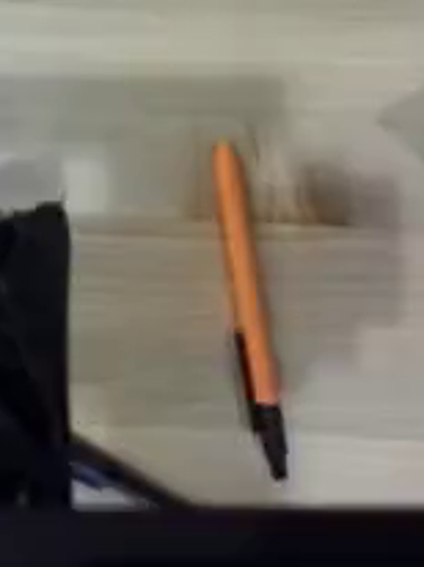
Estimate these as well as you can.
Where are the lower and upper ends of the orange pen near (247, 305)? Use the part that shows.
(274, 478) and (222, 141)

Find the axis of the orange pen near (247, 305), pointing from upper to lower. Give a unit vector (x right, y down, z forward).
x=0.14, y=0.98, z=0.10

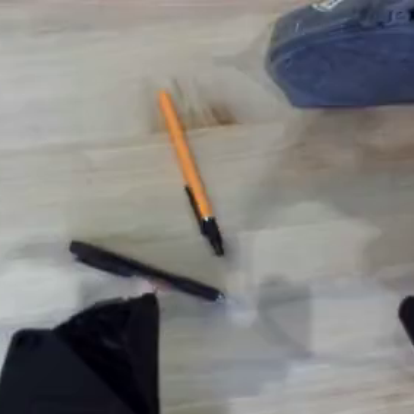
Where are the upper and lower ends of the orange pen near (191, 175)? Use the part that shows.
(161, 90) and (219, 256)

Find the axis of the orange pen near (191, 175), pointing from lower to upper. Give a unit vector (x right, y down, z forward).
x=-0.33, y=-0.94, z=0.07

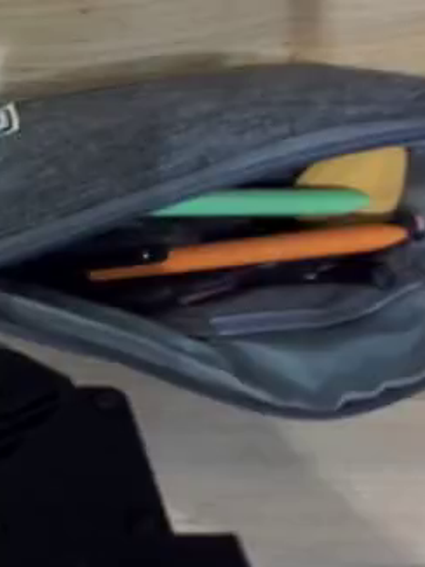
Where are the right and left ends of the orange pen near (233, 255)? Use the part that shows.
(408, 230) and (88, 276)

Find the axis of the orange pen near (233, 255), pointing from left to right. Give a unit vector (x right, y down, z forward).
x=0.97, y=-0.14, z=0.22

